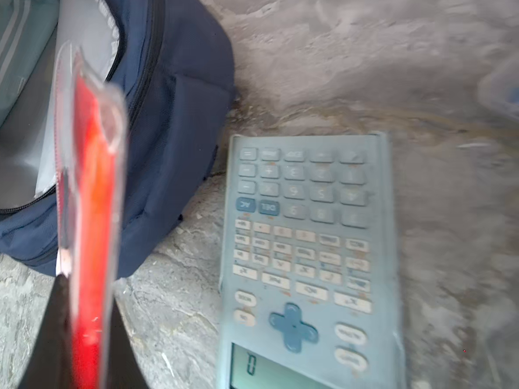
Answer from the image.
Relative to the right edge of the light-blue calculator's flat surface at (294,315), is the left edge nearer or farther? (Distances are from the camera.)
farther
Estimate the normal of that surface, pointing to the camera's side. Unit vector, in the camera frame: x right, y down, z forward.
[-0.27, -0.17, -0.95]
